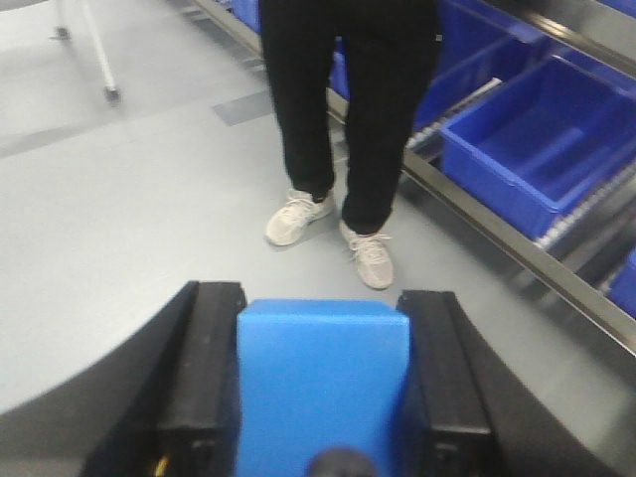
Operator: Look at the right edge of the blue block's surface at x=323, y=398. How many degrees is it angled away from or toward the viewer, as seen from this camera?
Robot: away from the viewer by 2°
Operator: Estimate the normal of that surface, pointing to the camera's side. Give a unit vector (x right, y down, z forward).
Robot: [0.02, -0.03, -1.00]
